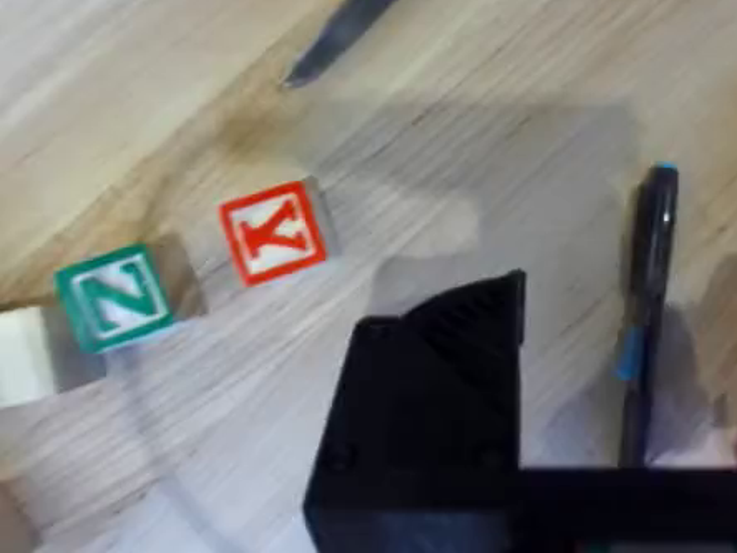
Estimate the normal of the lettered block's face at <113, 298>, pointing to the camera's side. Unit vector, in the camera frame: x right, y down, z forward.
x=-0.11, y=0.01, z=-0.99
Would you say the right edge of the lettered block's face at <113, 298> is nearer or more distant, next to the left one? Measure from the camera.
nearer
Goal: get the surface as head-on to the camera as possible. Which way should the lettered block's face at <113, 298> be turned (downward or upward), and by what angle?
turn it up by 3°
